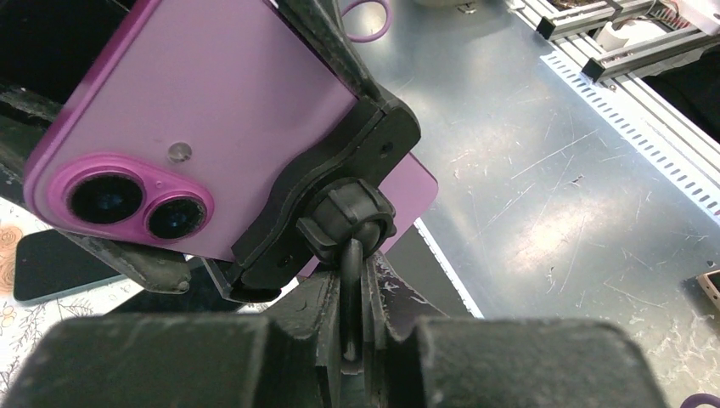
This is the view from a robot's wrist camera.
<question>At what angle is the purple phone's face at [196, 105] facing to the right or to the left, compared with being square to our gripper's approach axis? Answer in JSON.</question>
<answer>{"direction": "right", "degrees": 31}</answer>
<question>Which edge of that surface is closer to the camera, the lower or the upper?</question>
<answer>The upper edge</answer>
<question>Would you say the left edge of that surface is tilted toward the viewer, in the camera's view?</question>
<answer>Yes</answer>
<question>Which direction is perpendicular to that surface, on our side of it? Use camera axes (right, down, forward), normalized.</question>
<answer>(0.51, 0.56, -0.65)</answer>
